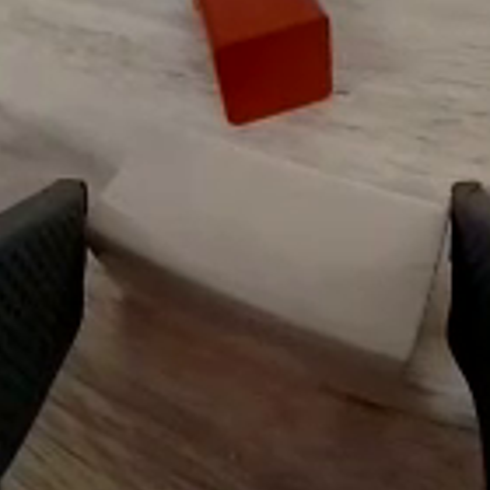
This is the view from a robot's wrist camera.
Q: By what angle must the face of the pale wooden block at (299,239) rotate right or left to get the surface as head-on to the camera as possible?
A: Turn it 1 deg right.
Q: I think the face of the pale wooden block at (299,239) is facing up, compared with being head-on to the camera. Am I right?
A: Yep.
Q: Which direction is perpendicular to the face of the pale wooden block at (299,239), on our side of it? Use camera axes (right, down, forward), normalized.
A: [-0.07, -0.50, -0.86]
